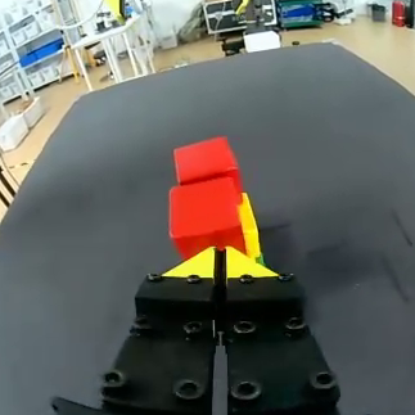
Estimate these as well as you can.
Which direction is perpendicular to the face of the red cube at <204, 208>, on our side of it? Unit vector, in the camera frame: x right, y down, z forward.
(-0.19, -0.68, -0.71)
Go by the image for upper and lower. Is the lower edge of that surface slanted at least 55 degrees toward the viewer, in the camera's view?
Nope.
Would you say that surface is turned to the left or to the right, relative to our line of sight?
Left.
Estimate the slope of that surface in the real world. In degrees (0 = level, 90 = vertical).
3 degrees.
